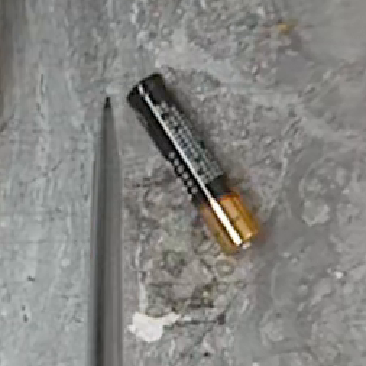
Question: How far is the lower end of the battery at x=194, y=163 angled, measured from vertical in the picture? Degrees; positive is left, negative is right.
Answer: -33

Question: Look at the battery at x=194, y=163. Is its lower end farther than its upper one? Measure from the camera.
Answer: nope

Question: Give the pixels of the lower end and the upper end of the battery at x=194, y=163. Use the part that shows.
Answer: x=248, y=245 and x=139, y=80

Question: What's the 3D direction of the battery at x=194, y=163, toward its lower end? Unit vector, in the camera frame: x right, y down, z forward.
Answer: x=0.56, y=0.80, z=-0.20

